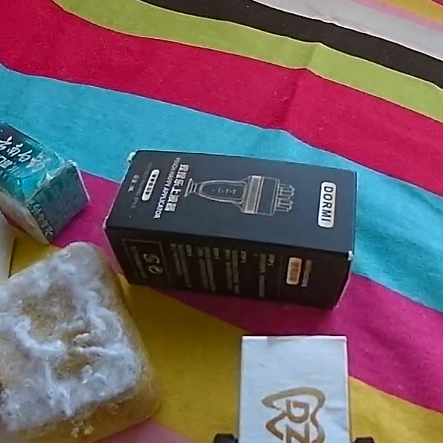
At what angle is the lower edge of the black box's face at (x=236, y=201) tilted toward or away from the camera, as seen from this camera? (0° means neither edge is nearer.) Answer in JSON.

{"direction": "toward", "degrees": 40}

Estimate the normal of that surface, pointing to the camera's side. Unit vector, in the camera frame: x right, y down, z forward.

(-0.05, -0.61, -0.79)

